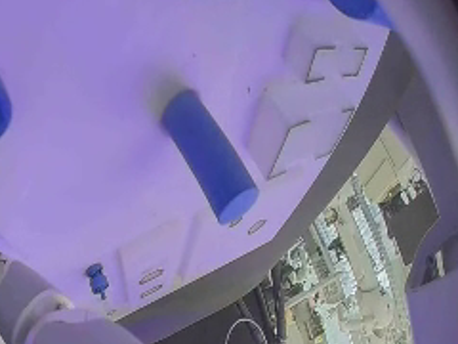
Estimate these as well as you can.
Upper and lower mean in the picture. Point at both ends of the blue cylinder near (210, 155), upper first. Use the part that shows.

(172, 99) and (243, 215)

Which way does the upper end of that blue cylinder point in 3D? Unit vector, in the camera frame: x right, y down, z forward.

(-0.54, -0.76, 0.37)

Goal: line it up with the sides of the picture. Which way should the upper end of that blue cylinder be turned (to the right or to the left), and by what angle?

Turn it to the right by 31°.

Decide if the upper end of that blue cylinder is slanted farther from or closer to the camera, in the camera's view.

Farther from the camera.

